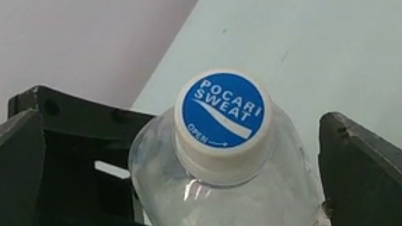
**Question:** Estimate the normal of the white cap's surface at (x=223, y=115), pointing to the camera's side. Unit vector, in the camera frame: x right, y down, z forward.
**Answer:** [-0.02, -0.38, -0.92]

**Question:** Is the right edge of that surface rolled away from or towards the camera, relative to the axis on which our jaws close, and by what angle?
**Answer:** 2° towards the camera

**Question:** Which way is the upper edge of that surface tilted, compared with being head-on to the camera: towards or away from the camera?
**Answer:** away from the camera

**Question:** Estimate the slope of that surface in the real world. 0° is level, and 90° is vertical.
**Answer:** 39°

